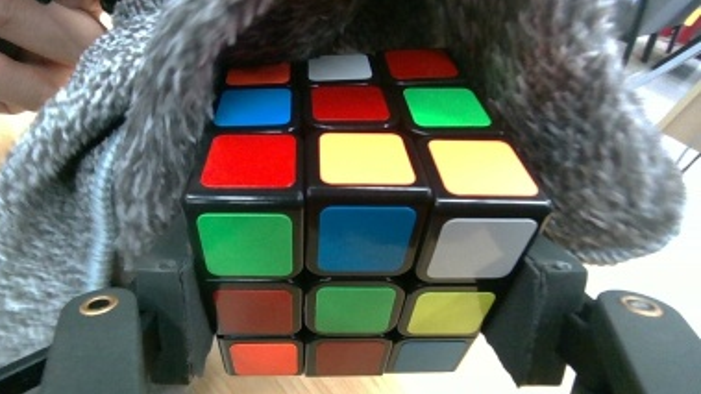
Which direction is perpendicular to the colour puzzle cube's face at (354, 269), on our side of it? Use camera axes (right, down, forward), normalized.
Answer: x=0.09, y=0.62, z=-0.78
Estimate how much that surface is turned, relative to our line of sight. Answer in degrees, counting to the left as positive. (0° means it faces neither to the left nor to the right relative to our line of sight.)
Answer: -8
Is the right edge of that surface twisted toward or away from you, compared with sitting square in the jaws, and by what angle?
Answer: 1° away from me
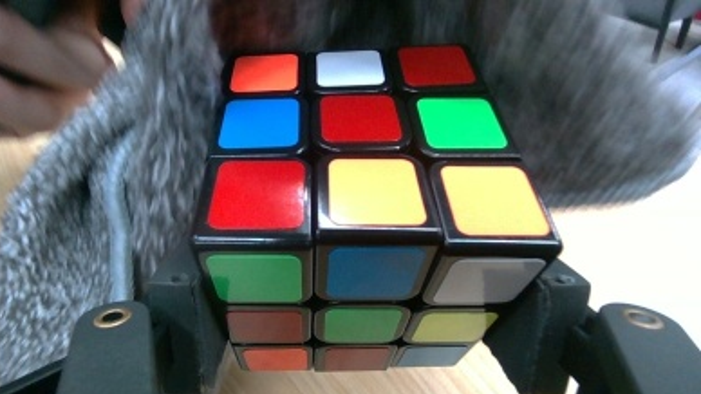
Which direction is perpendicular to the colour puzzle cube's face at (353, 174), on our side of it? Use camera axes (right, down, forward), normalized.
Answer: x=0.07, y=-0.58, z=-0.81
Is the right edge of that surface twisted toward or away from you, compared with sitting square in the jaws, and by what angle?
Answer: 1° toward me
